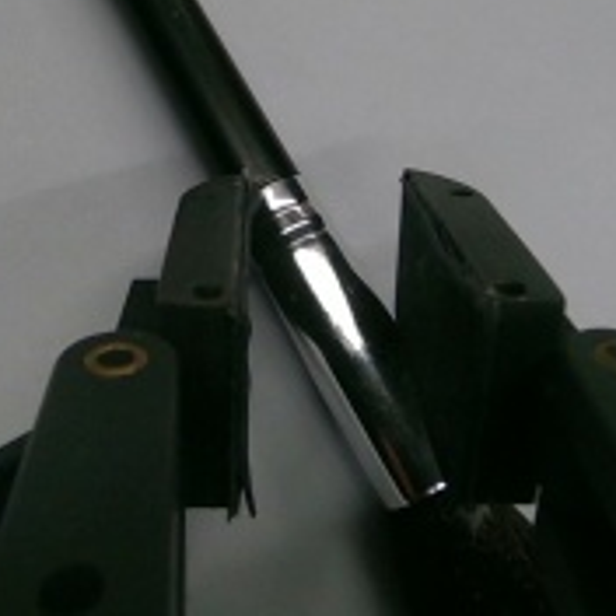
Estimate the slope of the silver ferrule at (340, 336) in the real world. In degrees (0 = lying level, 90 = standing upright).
1 deg
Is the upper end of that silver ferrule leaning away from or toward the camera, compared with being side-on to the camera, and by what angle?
Away from the camera by 2 deg
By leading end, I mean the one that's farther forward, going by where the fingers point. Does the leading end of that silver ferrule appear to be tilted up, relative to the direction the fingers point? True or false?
True
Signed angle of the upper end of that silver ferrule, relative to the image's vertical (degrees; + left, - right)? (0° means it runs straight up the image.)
26
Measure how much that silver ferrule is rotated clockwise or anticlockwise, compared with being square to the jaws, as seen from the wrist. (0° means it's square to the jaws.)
Anticlockwise by 28 deg
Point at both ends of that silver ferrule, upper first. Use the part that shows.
(267, 185) and (419, 500)
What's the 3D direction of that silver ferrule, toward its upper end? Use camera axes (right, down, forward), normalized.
(-0.43, -0.90, 0.08)
